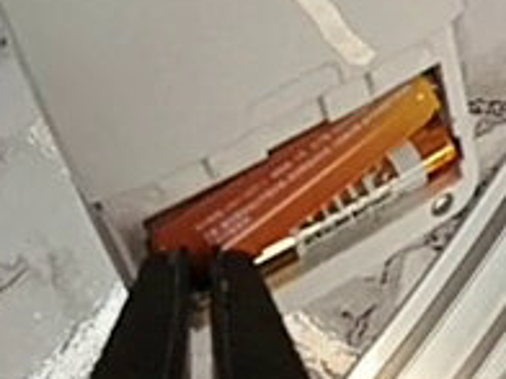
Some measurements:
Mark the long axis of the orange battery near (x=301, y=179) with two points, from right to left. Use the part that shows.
(x=438, y=92) and (x=159, y=258)
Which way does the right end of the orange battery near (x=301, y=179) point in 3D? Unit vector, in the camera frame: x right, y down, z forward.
(0.85, -0.49, 0.20)
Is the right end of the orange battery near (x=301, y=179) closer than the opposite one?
No
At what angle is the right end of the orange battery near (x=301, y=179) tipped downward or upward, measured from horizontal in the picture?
31 deg up
